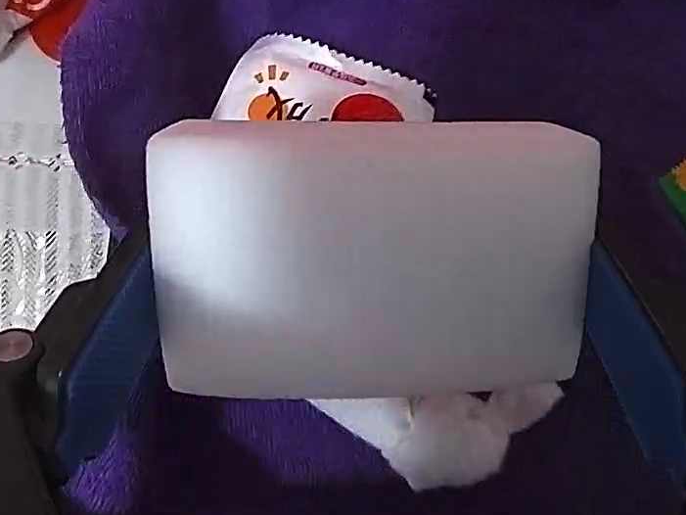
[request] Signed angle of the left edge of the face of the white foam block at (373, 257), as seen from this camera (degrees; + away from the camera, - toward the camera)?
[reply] -5
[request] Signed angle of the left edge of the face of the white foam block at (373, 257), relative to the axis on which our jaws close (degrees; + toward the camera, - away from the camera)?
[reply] 4
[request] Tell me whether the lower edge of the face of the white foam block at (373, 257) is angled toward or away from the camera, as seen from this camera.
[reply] away from the camera
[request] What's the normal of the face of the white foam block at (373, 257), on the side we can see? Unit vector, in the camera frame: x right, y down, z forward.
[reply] (0.03, 0.32, -0.95)
